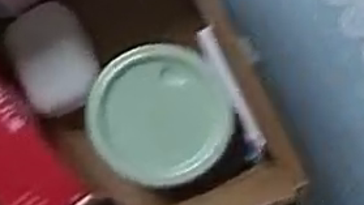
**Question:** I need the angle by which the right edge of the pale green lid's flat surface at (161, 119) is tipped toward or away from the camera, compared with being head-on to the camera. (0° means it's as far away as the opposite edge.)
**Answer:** 9 degrees toward

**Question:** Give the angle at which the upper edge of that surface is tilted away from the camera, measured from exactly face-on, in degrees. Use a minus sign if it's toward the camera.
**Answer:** 7

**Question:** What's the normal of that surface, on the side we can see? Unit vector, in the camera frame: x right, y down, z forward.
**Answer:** (-0.13, -0.13, -0.98)

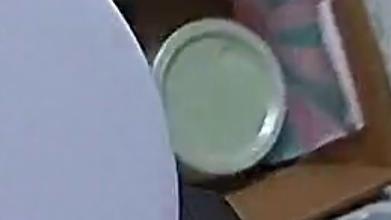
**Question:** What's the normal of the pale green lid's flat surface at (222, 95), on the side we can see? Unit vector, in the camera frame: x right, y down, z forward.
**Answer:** (0.44, -0.22, -0.87)

